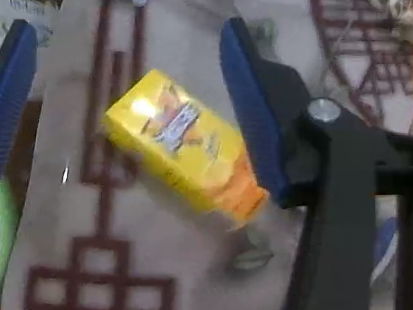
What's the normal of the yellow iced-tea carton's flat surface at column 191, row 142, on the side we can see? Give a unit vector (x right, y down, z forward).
[0.28, -0.33, -0.90]

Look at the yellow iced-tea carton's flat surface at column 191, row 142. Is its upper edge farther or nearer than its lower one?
farther

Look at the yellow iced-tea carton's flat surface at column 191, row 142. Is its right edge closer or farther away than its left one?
farther away

